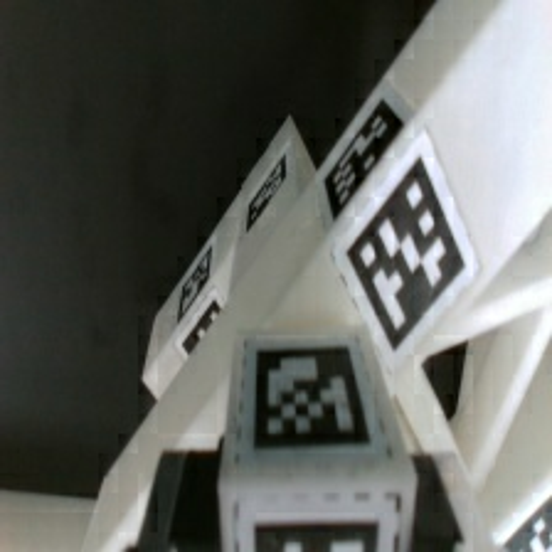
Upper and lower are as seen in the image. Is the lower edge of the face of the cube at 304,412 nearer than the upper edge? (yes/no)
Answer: Yes.
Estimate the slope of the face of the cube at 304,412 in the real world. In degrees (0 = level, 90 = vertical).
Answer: 89 deg.
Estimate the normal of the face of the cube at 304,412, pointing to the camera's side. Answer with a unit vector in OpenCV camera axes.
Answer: [-0.01, -0.91, -0.41]
